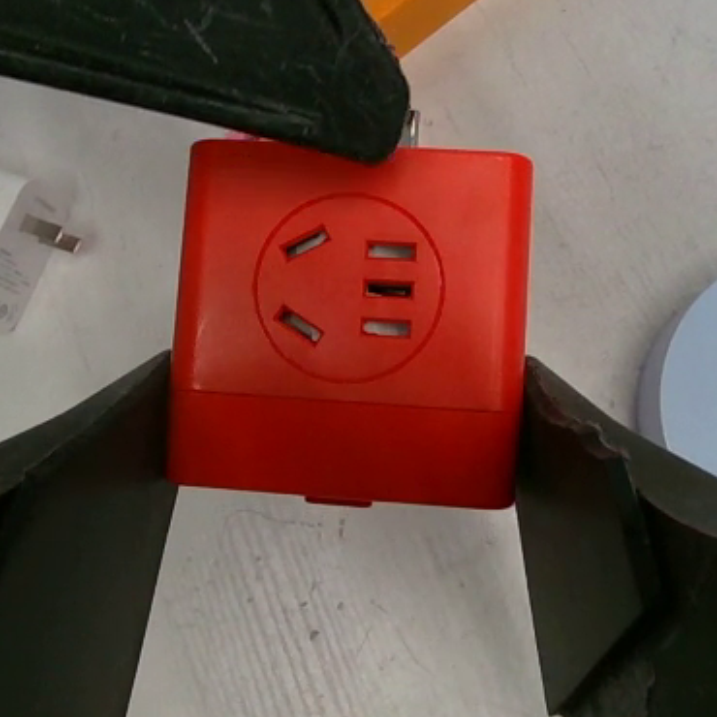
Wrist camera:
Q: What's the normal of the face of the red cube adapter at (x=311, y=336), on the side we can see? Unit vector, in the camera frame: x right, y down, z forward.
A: x=-0.07, y=0.02, z=-1.00
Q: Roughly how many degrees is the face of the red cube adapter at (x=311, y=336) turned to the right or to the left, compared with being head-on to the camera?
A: Left by 8°
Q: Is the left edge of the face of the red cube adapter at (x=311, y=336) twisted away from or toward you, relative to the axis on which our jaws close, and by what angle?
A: Away by 3°
